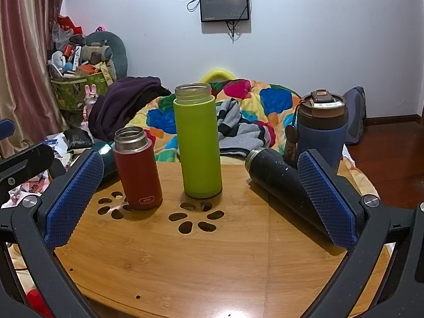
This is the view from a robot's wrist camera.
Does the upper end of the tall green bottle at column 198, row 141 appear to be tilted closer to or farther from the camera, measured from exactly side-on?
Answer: Closer.
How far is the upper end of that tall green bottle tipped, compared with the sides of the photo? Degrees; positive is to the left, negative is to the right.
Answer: 6
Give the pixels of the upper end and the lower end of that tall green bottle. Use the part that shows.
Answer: column 192, row 83 and column 204, row 198
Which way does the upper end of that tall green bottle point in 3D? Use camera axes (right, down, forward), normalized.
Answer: (-0.07, -0.88, -0.48)
